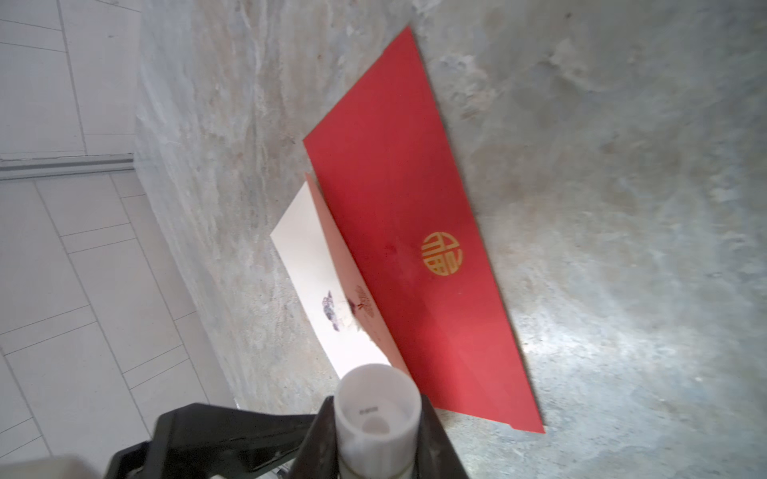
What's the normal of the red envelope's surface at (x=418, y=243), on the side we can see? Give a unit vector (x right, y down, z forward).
x=-0.62, y=0.25, z=-0.74
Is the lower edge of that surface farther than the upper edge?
yes
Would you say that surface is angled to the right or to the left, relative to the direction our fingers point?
left
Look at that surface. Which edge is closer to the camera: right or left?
right
